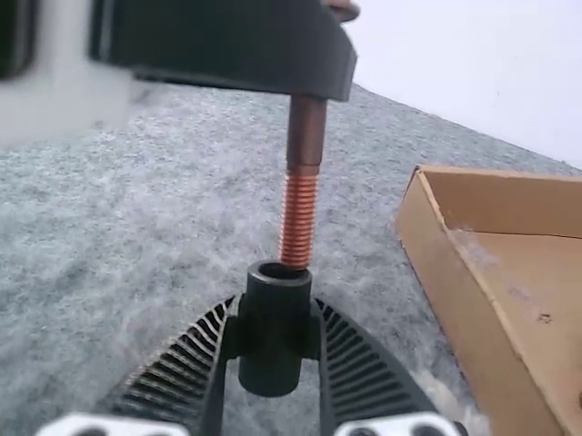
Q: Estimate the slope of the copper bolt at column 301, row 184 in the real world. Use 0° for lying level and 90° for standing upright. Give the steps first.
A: Ends: upper column 310, row 97; lower column 294, row 268
Axis, lower to upper (right, down, forward): [0.08, -0.93, -0.36]
Up: [0.12, -0.80, -0.59]
Result: 74 degrees
